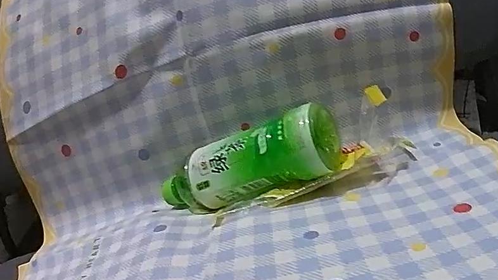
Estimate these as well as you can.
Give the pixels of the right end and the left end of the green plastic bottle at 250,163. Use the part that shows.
339,132 and 163,198
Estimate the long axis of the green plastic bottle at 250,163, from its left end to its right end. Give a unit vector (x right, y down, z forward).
(0.81, -0.30, -0.50)
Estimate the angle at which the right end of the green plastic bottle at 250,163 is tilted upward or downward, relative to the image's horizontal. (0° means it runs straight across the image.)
Upward by 21 deg
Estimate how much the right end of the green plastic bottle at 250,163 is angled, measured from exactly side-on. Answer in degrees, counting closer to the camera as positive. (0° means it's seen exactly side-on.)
33
